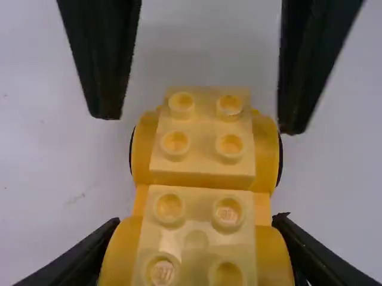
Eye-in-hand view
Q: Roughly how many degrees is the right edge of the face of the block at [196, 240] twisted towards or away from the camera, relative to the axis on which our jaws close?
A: 0°
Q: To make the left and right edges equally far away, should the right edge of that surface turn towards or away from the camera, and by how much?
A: turn it 1° away from the camera
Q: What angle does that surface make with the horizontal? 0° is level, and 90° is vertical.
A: 1°
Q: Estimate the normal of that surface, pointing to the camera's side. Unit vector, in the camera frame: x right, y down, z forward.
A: [-0.03, -0.49, -0.87]
